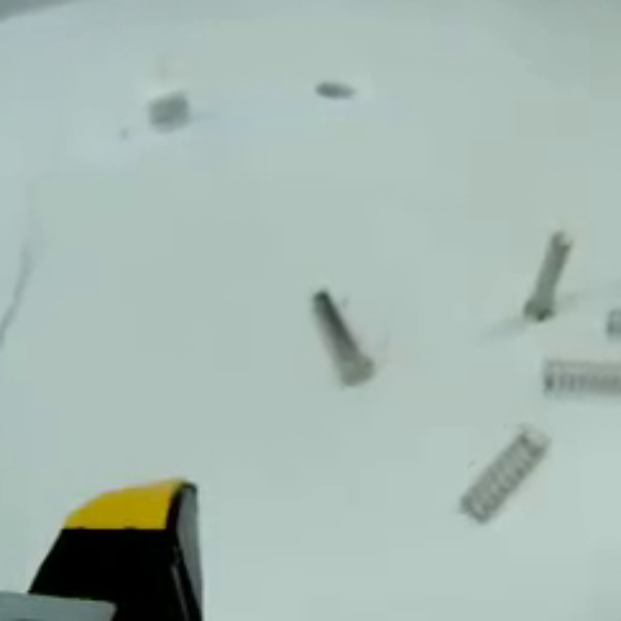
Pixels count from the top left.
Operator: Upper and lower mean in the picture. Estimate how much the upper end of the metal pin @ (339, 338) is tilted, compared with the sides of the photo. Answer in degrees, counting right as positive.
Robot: -27
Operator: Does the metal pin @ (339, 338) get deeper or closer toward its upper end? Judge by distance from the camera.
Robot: Deeper.
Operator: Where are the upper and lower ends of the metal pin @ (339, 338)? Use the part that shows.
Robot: (317, 294) and (362, 382)
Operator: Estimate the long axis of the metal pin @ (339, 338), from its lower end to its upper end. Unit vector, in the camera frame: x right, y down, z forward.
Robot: (-0.34, -0.72, 0.60)
